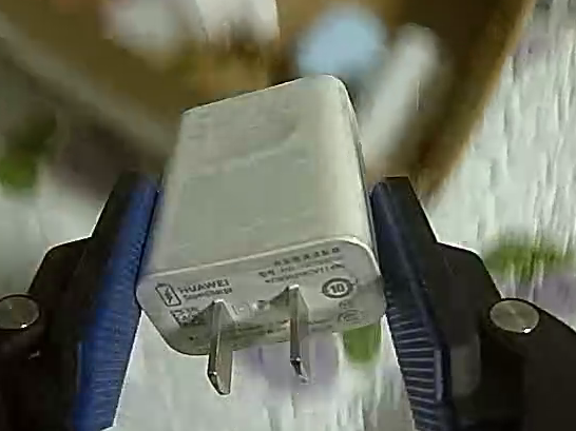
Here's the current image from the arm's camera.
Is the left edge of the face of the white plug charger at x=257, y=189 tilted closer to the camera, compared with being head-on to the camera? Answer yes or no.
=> No.
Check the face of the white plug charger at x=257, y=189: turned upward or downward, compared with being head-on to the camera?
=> Up.
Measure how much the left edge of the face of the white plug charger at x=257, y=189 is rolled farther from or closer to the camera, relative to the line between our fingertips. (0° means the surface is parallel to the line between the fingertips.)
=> Farther by 14°.
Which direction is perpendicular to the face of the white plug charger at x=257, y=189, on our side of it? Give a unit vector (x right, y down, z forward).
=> x=-0.21, y=-0.72, z=-0.66
